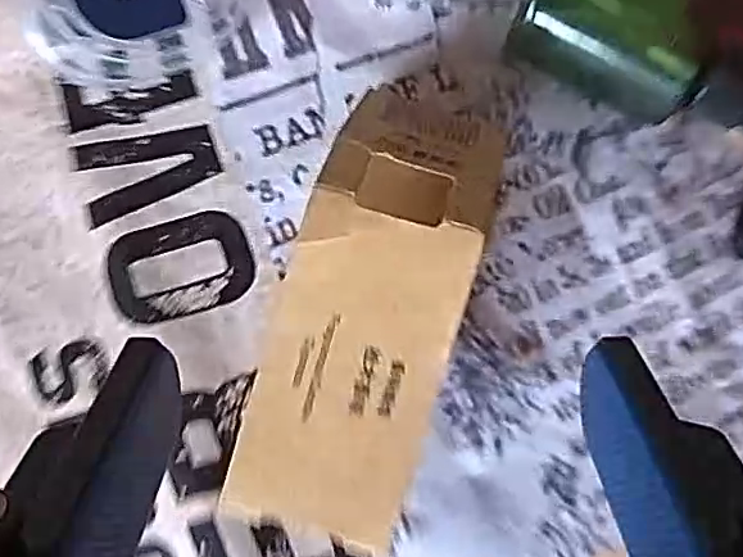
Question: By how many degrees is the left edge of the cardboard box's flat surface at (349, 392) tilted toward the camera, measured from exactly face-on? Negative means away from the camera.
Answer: -2

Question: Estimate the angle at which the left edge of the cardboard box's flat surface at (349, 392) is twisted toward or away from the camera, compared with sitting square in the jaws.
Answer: 1 degree away

